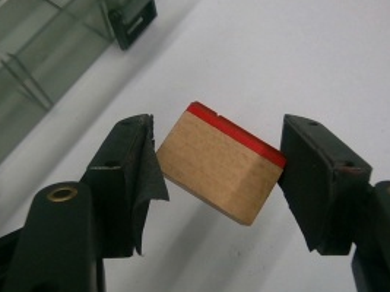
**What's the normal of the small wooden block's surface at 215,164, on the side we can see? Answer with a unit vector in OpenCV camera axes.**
(0.06, -0.17, -0.98)

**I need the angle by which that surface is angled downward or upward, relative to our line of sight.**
7 degrees up

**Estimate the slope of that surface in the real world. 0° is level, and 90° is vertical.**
9 degrees

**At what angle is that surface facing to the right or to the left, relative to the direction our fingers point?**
5 degrees right

